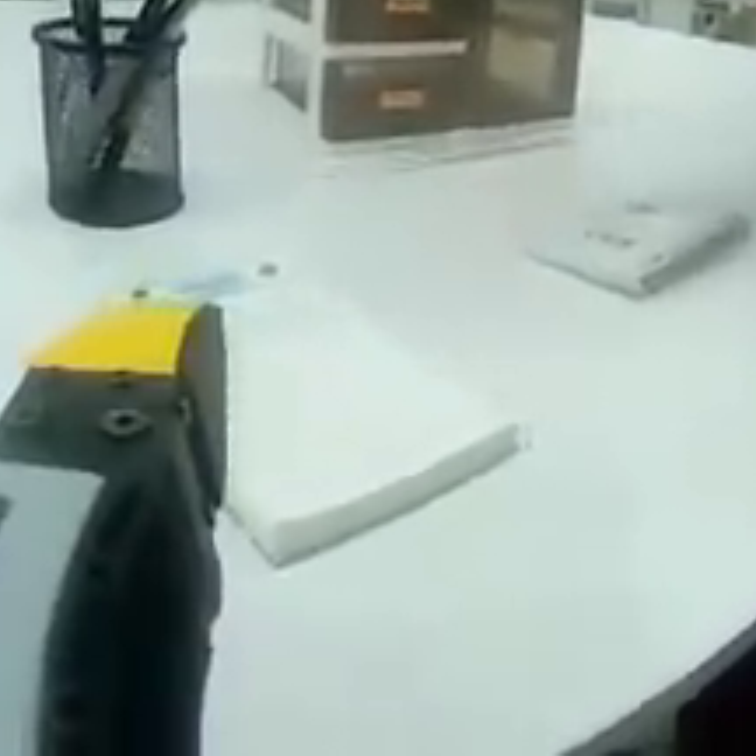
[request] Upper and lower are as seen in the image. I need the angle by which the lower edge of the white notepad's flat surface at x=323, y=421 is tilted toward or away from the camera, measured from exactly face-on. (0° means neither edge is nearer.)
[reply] toward the camera by 50°
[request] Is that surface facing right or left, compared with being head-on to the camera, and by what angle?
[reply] left by 3°
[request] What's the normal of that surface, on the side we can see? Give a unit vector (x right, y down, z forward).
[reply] [0.00, -0.80, -0.59]
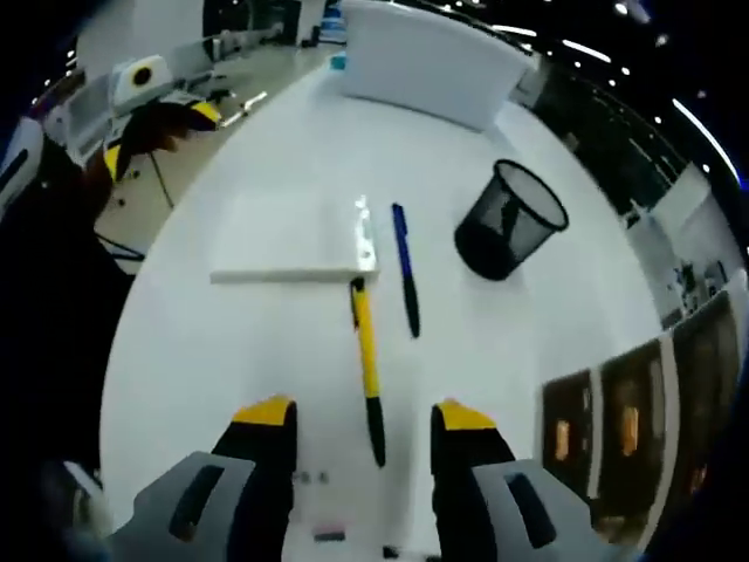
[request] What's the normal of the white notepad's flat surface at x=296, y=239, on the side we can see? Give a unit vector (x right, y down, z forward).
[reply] [0.19, -0.50, -0.85]
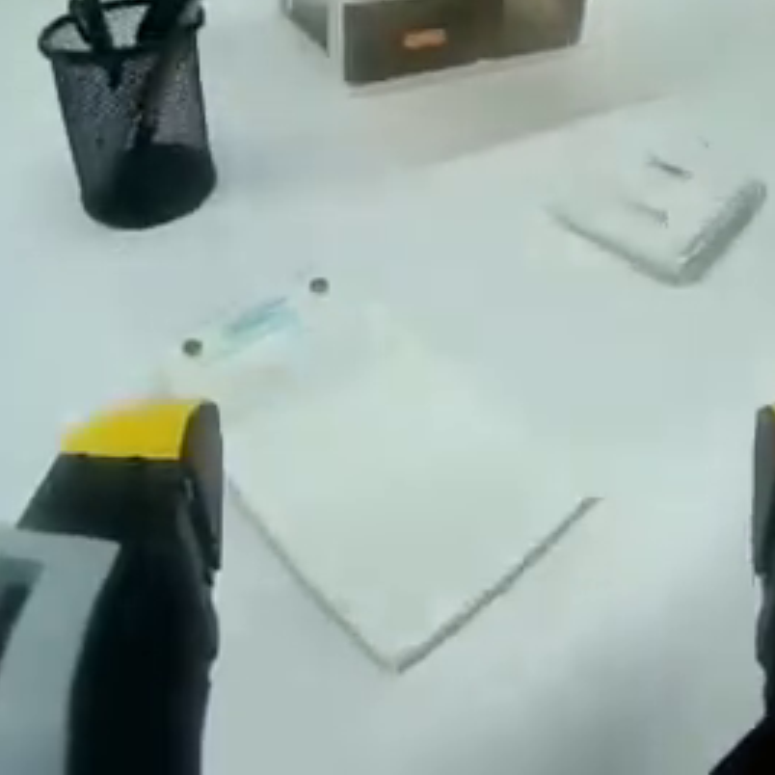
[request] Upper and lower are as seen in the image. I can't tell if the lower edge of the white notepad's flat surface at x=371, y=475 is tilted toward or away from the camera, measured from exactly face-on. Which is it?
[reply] toward the camera
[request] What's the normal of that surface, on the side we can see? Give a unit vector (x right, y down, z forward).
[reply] [-0.02, -0.59, -0.81]
